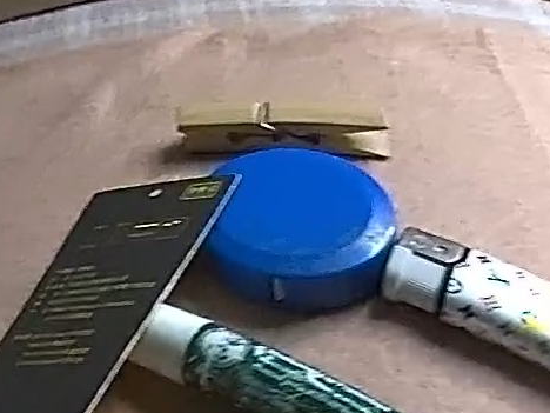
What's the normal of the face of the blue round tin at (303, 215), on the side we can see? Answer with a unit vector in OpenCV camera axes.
x=-0.09, y=-0.75, z=-0.65

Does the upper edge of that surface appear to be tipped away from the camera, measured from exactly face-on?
Yes.

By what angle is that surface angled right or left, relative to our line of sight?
4 deg left.

